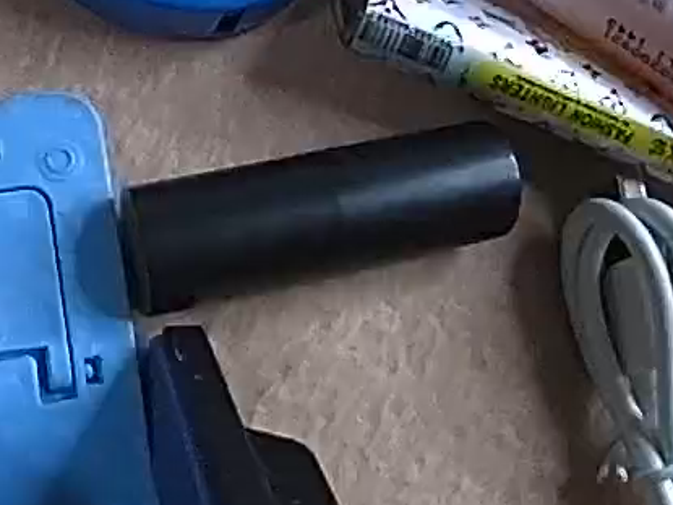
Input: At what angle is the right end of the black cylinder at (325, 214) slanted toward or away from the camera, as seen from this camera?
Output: Away by 19 deg
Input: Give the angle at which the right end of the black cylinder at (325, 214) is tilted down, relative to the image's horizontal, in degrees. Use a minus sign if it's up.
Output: -13
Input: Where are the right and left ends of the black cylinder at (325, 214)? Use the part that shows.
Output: (525, 166) and (123, 257)
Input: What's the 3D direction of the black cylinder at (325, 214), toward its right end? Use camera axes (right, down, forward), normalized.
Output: [0.92, -0.21, 0.32]
